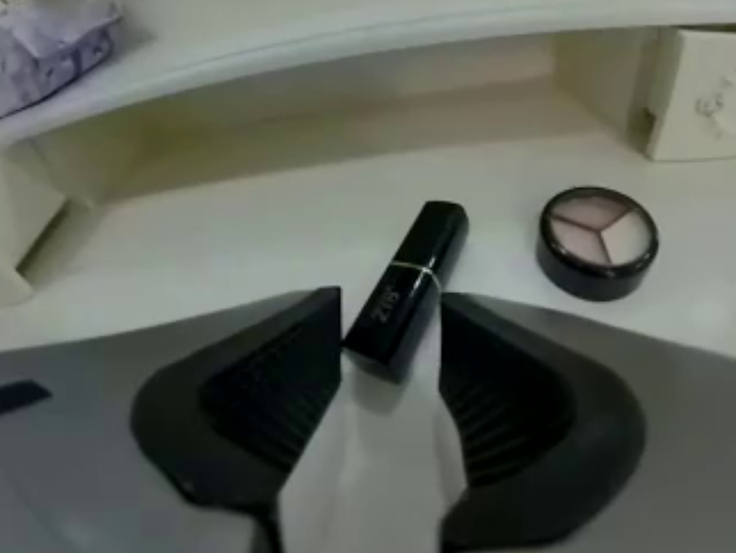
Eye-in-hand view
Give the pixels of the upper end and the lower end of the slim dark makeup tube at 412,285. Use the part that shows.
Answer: 451,202 and 368,371
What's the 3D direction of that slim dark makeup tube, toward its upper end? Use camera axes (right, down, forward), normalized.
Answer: x=0.48, y=-0.81, z=0.35
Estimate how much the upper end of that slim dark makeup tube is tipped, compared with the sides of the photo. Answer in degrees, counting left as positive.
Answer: -26
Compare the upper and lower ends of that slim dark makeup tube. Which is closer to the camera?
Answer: Lower
